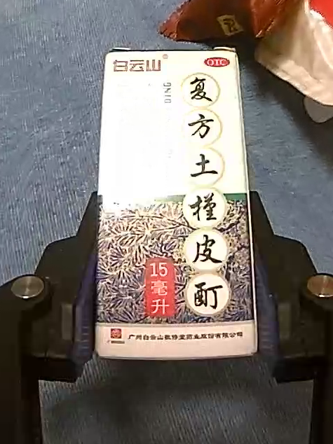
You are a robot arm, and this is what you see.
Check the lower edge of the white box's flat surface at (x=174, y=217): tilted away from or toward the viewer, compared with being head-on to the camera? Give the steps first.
Normal (right, down, forward): (-0.02, -0.17, -0.98)
Result: Toward the viewer
